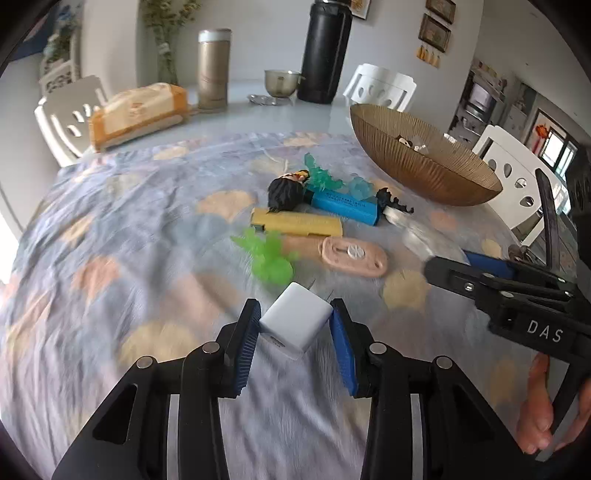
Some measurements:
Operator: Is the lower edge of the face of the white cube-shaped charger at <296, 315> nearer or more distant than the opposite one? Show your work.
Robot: Normal (right, down, forward): [0.14, -0.59, -0.80]
Result: nearer
